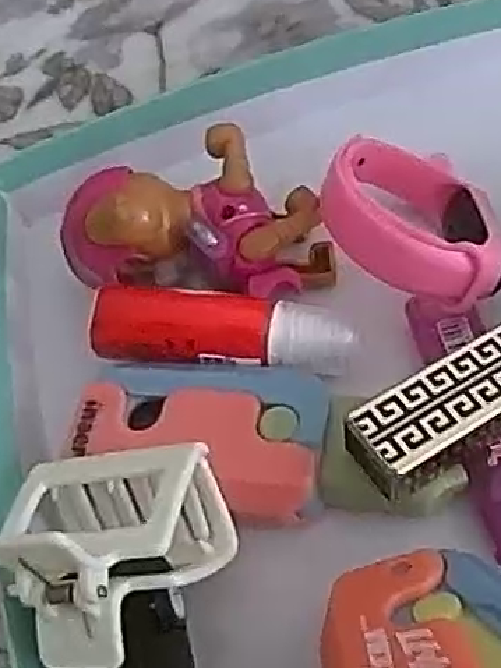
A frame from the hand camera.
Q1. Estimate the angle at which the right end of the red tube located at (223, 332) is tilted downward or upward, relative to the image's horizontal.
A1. Down by 5 degrees.

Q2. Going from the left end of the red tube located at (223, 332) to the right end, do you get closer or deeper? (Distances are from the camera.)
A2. Closer.

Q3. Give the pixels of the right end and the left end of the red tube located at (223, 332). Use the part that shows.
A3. (358, 344) and (89, 321)

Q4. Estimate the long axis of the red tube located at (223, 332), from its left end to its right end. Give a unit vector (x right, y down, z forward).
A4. x=0.99, y=0.09, z=-0.14

